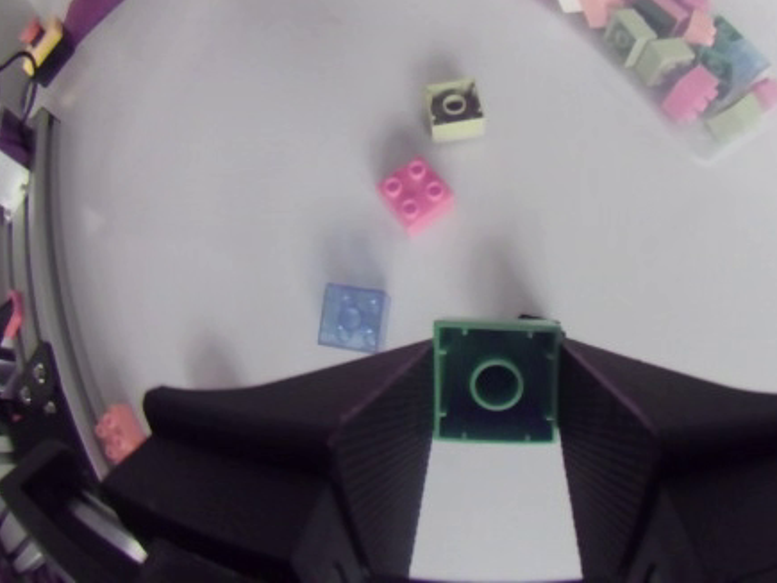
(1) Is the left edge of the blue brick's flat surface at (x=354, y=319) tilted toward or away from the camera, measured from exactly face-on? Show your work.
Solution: Normal (right, down, forward): [-0.15, -0.20, -0.97]
Result: Away from the camera
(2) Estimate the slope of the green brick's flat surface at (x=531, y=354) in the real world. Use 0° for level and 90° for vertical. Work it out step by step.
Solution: Normal (right, down, forward): [-0.32, 0.05, -0.95]
Up: [-0.18, -0.17, -0.97]
Result: 15°
